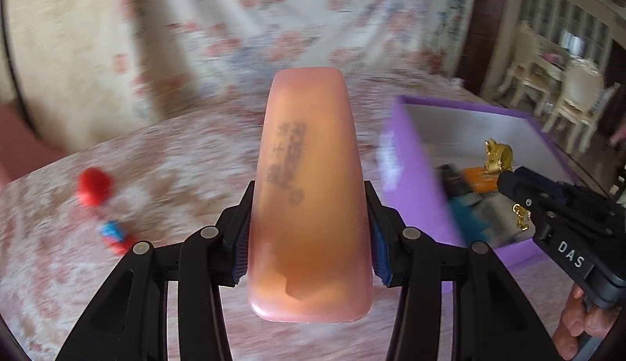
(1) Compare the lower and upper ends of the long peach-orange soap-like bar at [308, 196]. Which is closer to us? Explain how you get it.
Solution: Ends: upper [309, 67]; lower [308, 323]
Axis, lower to upper (right, down, forward): [0.00, -0.90, 0.44]
Result: Lower
